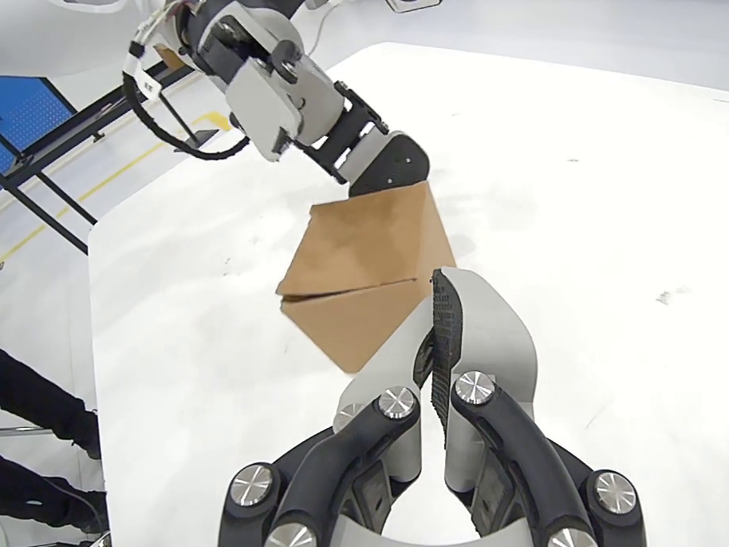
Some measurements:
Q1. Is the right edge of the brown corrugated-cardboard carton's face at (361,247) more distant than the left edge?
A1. No.

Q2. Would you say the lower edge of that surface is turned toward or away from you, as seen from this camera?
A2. Toward me.

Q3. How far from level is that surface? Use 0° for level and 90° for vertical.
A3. 2 degrees.

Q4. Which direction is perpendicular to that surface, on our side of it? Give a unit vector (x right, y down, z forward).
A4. x=-0.40, y=-0.66, z=-0.64

